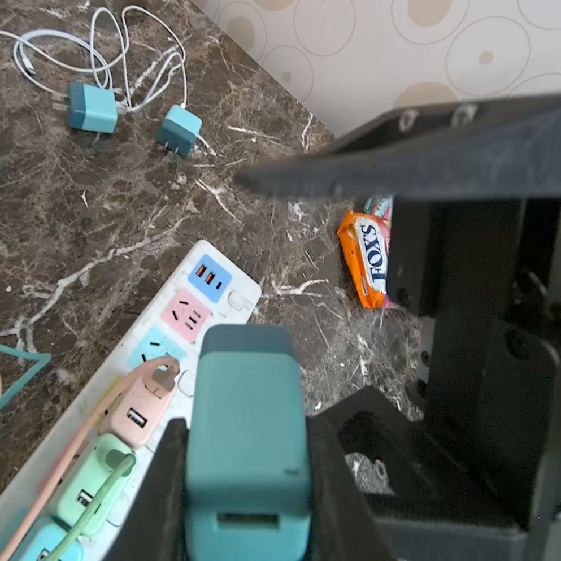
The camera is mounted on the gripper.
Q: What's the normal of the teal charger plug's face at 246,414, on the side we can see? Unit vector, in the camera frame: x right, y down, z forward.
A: (0.00, -0.84, -0.53)
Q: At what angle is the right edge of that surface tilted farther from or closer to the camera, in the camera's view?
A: Closer to the camera by 3°
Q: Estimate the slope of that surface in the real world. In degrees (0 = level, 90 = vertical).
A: 42°
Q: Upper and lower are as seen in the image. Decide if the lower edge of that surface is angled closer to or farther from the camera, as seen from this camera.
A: Closer to the camera
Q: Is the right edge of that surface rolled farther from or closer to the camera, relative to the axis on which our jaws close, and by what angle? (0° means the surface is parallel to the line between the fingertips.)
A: Closer to the camera by 2°
